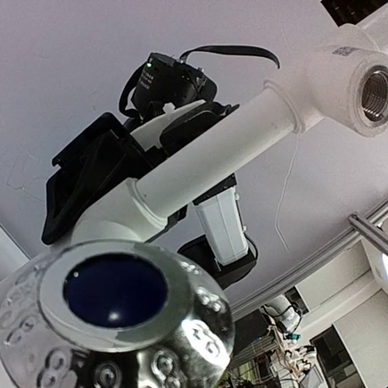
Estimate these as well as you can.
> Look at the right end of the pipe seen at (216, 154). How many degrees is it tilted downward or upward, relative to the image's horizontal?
34° up.
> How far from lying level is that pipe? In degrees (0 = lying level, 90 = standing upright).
87°.
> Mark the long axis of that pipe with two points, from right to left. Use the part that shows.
(287, 106) and (144, 203)
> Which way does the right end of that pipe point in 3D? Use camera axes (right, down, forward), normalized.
x=0.83, y=-0.54, z=-0.14
